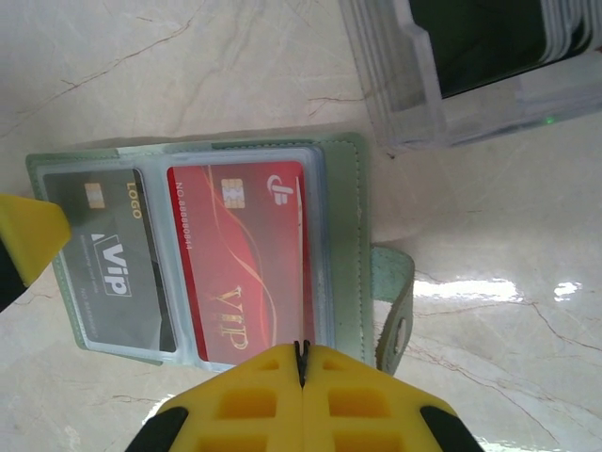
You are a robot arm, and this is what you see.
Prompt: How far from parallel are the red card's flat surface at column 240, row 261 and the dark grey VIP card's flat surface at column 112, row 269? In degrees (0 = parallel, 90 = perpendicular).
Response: 5°

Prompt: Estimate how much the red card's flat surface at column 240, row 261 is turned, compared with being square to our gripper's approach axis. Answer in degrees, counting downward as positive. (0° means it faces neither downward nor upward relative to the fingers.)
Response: -10

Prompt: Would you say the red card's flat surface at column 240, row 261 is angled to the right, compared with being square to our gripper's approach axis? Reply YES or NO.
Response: NO

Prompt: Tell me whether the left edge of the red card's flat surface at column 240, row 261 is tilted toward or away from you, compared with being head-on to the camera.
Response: Away from me

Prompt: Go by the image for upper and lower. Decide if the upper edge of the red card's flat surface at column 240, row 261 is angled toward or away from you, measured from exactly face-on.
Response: Toward me

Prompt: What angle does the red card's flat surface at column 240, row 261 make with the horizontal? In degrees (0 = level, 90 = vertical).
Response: 3°

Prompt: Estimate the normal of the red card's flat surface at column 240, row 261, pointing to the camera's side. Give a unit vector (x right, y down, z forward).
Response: x=-0.24, y=0.27, z=-0.93

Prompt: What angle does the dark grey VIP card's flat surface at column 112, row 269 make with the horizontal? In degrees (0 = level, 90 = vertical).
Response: 3°

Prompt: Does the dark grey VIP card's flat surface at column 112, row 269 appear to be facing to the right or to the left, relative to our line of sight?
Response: To the left

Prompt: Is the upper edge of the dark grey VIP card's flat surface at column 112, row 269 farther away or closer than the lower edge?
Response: Closer

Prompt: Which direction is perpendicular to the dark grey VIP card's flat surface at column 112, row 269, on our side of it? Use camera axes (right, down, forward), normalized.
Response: x=-0.33, y=0.28, z=-0.90

